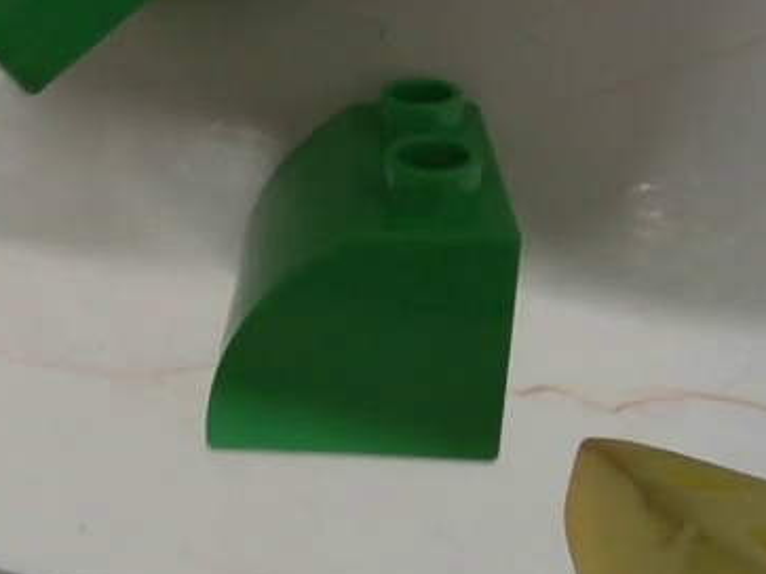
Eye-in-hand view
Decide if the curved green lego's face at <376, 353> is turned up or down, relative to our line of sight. Down.
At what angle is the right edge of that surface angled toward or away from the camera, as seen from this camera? 0 degrees.
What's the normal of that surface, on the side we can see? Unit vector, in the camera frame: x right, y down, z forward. x=0.01, y=0.57, z=-0.82
